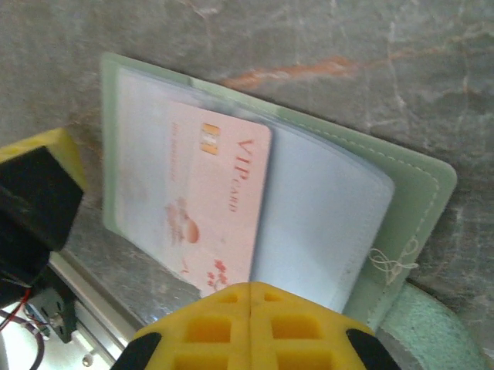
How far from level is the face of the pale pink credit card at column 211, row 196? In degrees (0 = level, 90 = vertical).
3 deg
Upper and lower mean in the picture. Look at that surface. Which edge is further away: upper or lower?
lower
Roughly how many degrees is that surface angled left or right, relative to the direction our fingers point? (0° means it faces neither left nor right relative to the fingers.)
37 deg left
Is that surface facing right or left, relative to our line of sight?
left
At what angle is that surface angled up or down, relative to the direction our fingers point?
11 deg up
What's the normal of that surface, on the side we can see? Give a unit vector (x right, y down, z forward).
x=-0.61, y=0.21, z=-0.77
